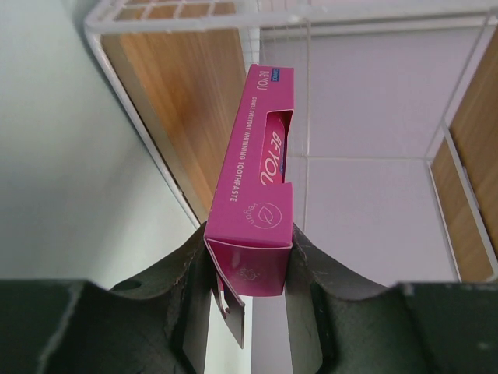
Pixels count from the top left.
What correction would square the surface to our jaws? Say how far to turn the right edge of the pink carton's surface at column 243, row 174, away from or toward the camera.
turn it toward the camera by 4 degrees

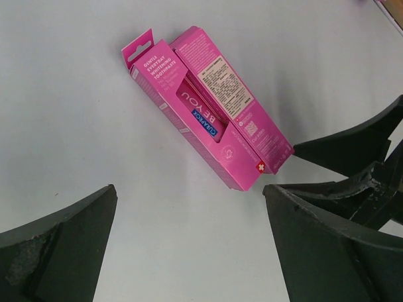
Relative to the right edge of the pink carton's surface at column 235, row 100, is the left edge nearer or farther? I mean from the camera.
nearer

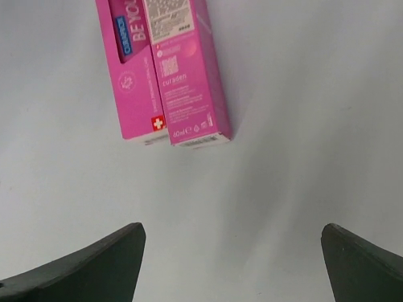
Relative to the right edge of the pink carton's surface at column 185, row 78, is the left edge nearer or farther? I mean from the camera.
farther

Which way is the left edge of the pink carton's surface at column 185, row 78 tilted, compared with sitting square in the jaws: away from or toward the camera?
away

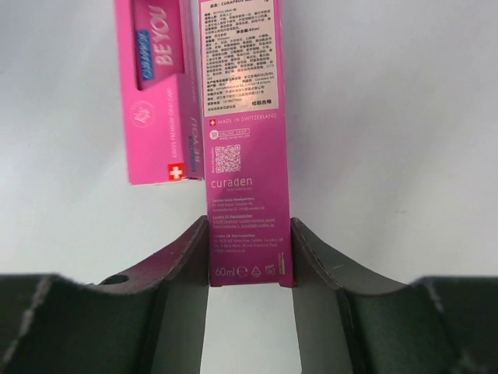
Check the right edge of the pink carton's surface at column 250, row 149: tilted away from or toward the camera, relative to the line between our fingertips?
toward

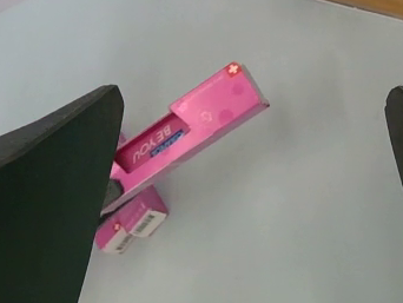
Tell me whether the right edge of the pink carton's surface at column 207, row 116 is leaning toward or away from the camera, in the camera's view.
toward

